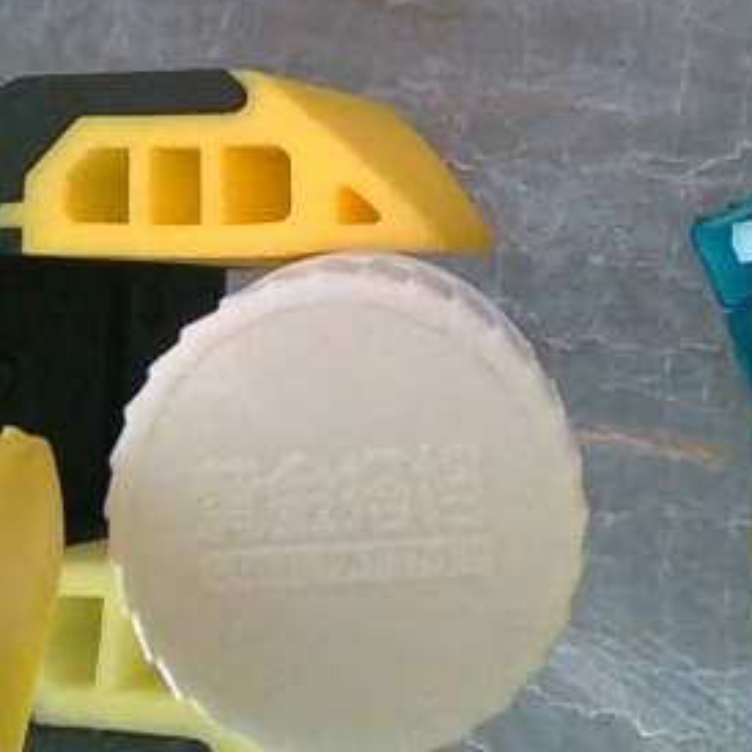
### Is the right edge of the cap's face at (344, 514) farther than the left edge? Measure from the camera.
no

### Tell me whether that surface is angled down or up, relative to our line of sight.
down

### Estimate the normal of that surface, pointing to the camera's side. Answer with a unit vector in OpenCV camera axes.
x=-0.12, y=0.19, z=-0.97

